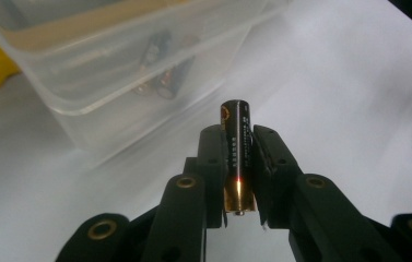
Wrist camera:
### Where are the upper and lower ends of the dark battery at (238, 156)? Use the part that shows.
(236, 100) and (241, 214)

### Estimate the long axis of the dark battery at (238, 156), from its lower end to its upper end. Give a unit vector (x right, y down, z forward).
(-0.02, -0.98, 0.22)

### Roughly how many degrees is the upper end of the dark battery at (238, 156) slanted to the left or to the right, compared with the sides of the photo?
3 deg left

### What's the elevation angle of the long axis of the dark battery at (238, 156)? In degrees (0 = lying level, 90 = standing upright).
11 deg

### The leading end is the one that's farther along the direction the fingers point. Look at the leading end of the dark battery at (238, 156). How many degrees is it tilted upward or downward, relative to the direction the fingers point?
60 deg up

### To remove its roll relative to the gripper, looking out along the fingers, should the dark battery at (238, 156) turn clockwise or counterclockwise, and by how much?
turn it 2 deg CW

